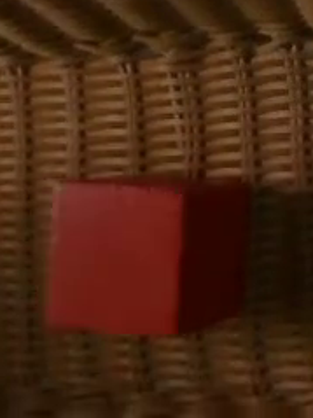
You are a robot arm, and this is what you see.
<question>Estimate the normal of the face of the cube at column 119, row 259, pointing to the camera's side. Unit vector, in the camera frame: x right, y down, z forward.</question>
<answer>(-0.45, 0.05, -0.89)</answer>
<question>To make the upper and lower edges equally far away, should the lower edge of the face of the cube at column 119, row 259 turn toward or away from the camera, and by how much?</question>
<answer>turn it toward the camera by 6 degrees</answer>
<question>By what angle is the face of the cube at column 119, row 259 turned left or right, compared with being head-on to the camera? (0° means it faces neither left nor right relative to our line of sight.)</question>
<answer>left by 28 degrees</answer>
